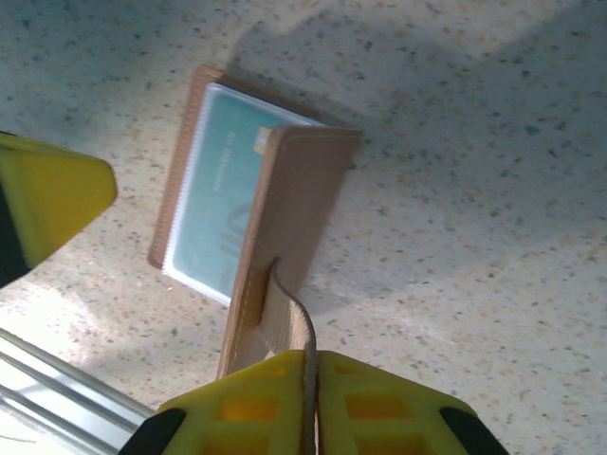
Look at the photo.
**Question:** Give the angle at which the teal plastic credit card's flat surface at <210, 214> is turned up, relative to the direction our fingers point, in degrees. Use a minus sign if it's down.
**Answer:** 11

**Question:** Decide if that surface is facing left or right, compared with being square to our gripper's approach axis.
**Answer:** Left

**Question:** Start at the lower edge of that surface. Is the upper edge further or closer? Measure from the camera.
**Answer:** Closer

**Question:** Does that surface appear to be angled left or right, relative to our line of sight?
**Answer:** Left

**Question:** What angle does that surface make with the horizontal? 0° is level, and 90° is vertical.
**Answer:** 3 deg

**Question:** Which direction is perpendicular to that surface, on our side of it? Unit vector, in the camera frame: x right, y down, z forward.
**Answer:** (-0.30, 0.24, -0.92)

